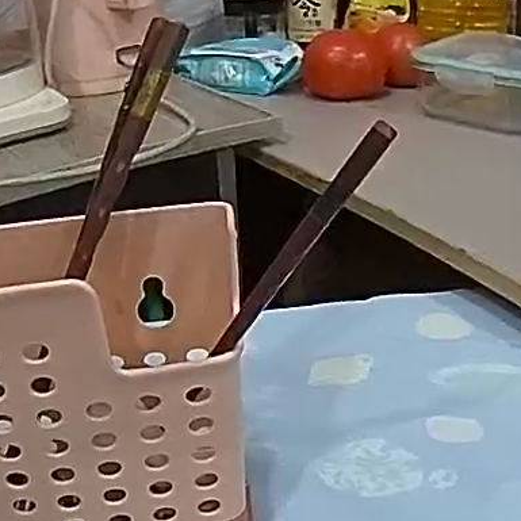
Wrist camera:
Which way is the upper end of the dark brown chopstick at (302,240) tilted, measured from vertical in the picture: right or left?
right

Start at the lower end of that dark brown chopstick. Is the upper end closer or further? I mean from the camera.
closer

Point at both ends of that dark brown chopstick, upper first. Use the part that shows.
(390,125) and (214,358)

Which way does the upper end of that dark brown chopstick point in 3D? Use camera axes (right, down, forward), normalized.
x=0.46, y=-0.65, z=-0.61

